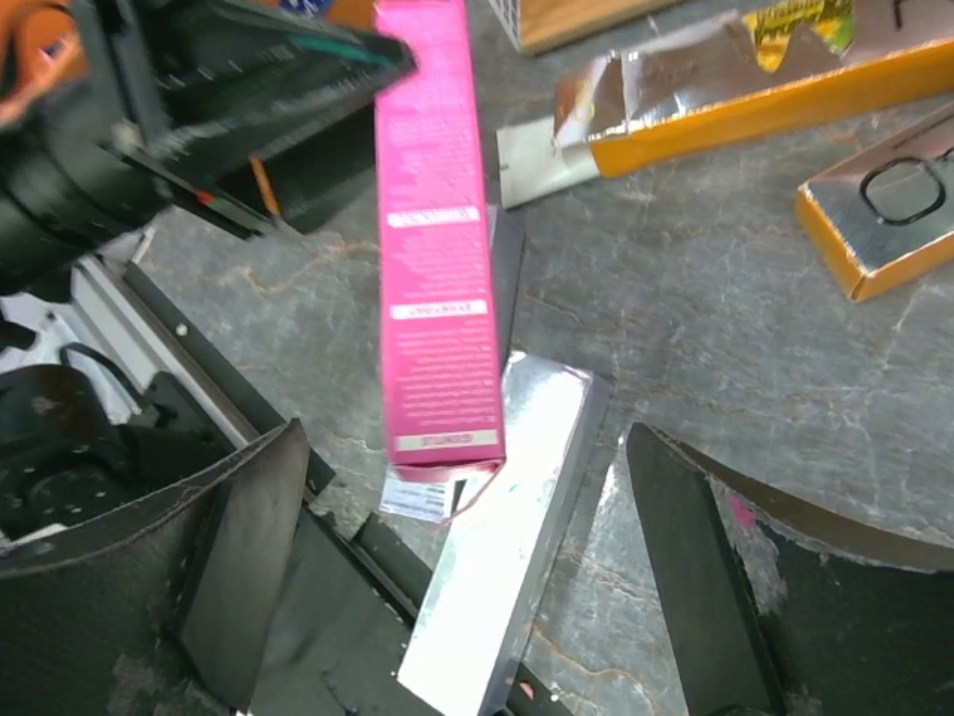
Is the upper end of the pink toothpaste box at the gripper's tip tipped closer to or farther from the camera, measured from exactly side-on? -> farther
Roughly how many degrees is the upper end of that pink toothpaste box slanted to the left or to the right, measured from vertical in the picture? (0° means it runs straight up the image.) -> left by 3 degrees
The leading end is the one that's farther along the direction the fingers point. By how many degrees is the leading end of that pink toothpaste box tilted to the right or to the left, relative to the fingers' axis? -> left by 4 degrees
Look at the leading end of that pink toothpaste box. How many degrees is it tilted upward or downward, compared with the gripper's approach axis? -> up by 25 degrees
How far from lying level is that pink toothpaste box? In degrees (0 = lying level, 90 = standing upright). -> 1 degree
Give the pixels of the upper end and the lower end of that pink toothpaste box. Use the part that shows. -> 419,0 and 448,481
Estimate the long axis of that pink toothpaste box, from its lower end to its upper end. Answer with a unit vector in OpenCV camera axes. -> [-0.07, -0.96, 0.27]
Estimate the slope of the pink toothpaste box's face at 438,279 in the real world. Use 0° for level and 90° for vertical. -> 26 degrees
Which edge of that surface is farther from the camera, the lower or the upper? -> upper
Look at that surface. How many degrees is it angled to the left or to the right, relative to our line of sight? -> left by 6 degrees
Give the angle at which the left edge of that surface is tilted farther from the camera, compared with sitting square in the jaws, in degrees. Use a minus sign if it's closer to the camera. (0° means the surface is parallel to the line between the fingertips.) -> 2
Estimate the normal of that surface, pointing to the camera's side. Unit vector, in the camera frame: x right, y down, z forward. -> [-0.03, -0.27, -0.96]
